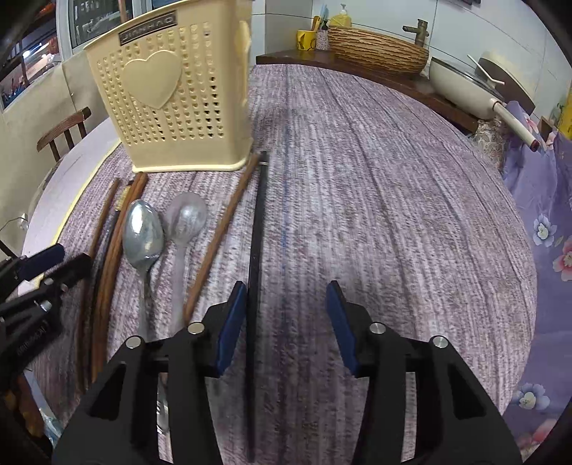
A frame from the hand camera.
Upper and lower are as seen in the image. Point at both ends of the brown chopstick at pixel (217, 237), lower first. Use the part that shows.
(184, 323) and (258, 154)
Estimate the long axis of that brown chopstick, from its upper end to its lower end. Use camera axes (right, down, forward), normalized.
[-0.20, 0.80, -0.57]
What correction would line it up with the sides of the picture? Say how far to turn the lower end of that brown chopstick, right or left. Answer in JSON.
{"turn": "right", "degrees": 24}
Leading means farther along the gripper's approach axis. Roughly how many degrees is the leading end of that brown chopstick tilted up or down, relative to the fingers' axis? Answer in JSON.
{"direction": "up", "degrees": 39}
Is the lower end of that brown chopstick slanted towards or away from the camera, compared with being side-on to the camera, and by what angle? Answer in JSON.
{"direction": "towards", "degrees": 33}
